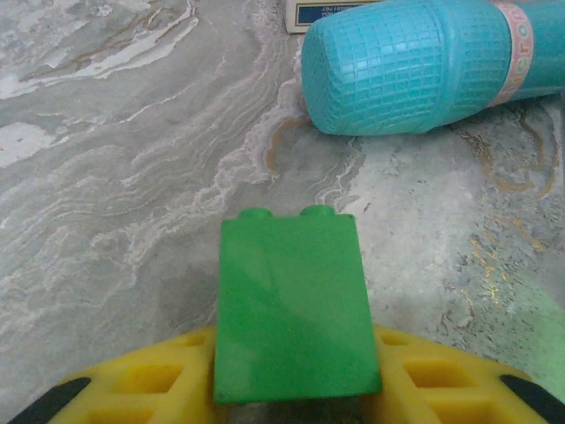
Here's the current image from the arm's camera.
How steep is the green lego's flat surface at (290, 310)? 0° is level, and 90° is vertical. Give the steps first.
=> Normal (right, down, forward): x=0.00, y=-0.44, z=-0.90
Up: x=0.03, y=-0.48, z=-0.87
Result: 3 deg
